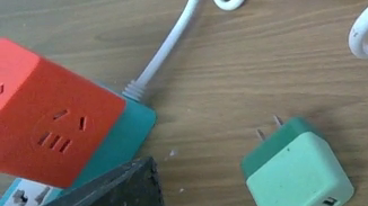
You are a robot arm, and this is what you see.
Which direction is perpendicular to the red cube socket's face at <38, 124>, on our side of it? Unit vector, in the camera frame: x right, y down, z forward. [0.55, 0.29, -0.79]
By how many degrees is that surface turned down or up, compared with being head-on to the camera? Down by 20 degrees
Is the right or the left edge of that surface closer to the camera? Left
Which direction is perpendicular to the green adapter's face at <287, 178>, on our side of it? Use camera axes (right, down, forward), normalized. [-0.66, -0.37, -0.65]
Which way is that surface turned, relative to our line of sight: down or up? Up
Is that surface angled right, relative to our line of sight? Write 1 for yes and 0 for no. 0
